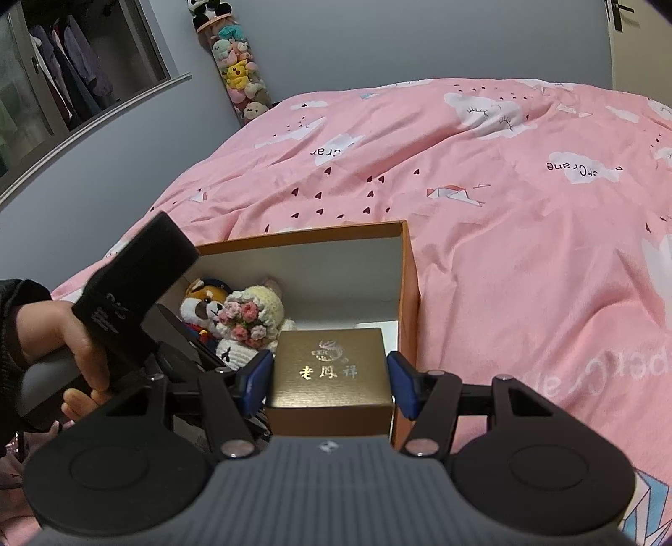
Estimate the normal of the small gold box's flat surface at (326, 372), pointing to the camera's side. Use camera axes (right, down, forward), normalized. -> [-0.03, -0.79, -0.62]
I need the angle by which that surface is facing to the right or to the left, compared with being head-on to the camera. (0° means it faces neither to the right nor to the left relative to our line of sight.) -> 3° left
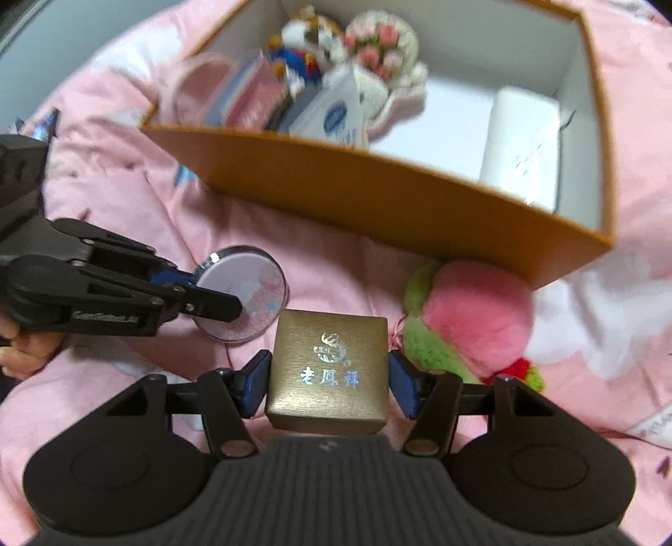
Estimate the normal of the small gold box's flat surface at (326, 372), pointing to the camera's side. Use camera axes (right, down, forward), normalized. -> [0.04, -0.60, -0.80]
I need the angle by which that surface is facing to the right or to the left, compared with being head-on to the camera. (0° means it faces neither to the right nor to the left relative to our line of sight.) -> 1° right
